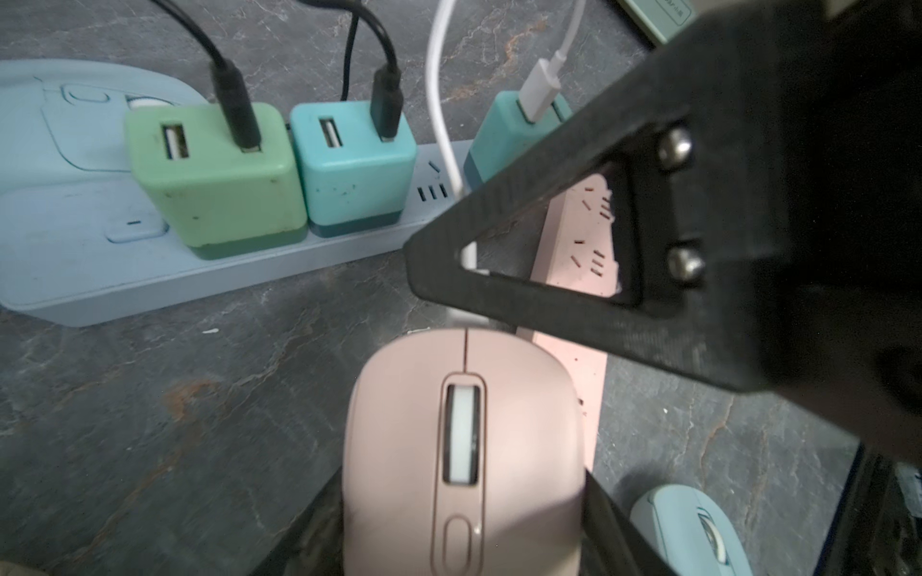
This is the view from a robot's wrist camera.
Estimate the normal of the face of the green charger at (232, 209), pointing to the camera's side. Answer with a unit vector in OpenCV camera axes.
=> (0.38, 0.89, -0.24)
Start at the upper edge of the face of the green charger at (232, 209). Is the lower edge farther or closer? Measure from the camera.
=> farther
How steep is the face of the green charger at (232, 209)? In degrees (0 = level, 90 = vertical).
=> 89 deg
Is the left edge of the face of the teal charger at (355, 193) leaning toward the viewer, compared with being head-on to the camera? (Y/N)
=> Y
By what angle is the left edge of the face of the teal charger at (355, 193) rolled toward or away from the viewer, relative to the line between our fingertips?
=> 23 deg toward
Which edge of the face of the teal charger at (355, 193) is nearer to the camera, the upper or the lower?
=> upper
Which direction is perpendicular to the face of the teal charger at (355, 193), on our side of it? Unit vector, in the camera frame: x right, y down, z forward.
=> (0.40, 0.89, -0.24)
